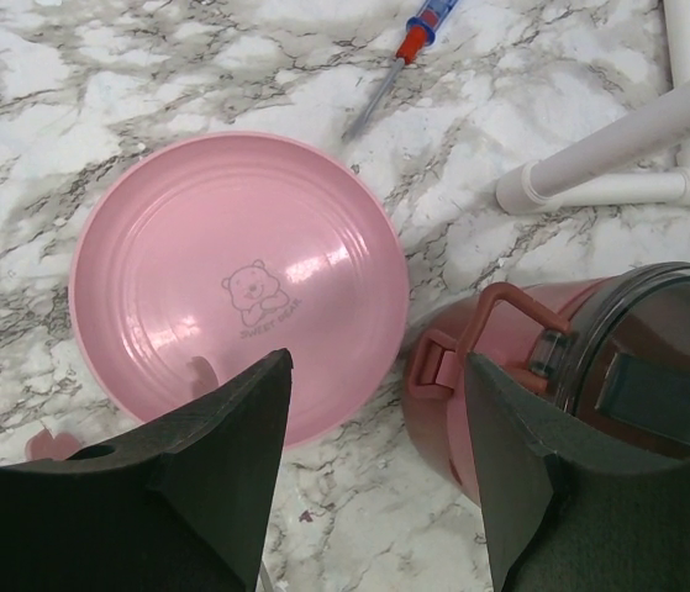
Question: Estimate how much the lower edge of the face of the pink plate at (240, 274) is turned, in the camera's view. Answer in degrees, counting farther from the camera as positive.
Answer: -4

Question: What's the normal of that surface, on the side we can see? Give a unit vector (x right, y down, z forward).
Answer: (0.22, -0.03, -0.97)

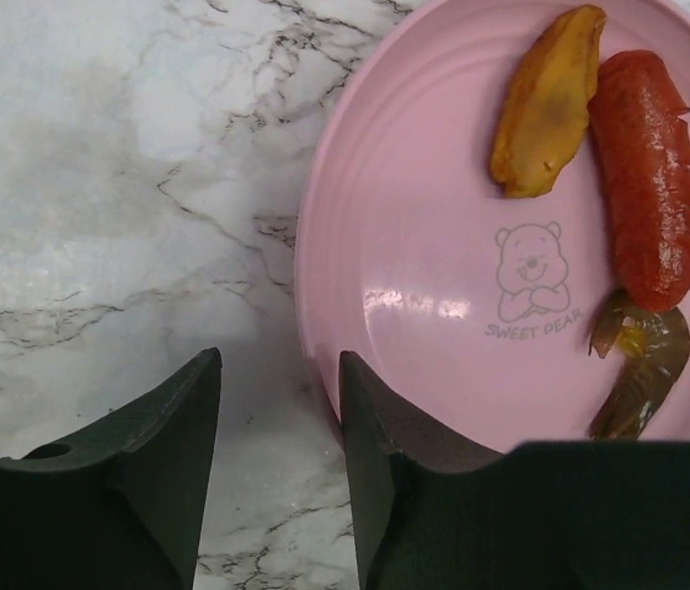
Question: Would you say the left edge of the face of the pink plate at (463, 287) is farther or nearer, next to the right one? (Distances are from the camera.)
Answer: Nearer.

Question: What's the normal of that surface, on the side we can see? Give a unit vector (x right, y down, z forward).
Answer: (0.35, 0.06, -0.93)

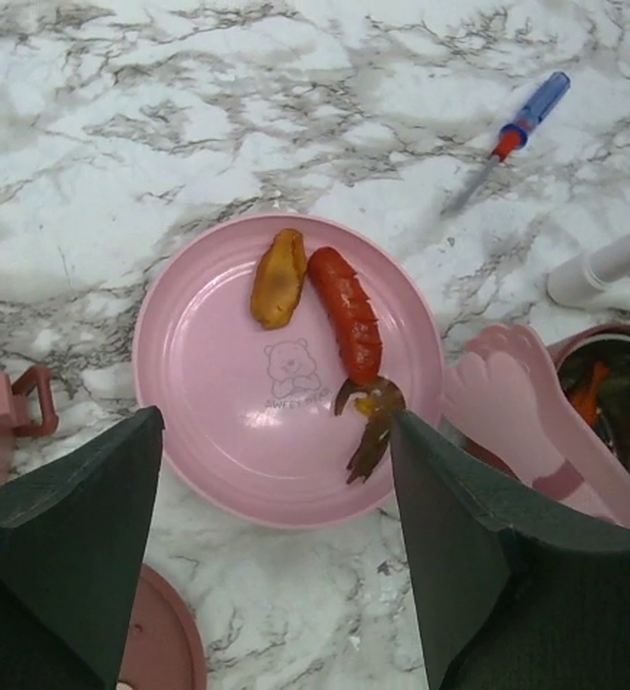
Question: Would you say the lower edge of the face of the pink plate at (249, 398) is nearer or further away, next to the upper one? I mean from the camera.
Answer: Nearer.

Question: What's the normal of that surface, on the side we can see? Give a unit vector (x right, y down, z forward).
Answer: (0.31, -0.24, -0.92)

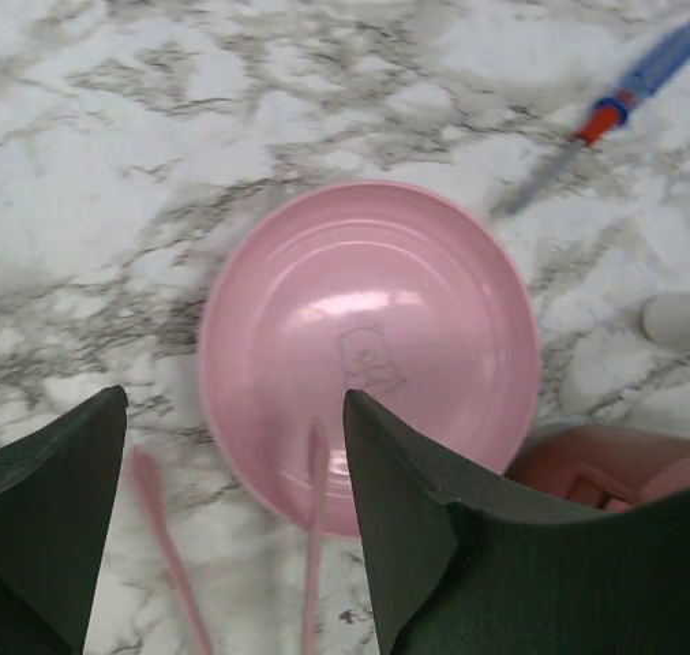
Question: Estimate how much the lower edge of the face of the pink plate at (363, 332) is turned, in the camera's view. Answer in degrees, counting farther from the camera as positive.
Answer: 1

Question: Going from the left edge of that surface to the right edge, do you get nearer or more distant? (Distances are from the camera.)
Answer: More distant.

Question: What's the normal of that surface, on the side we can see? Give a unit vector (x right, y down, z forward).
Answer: (0.34, 0.00, -0.94)

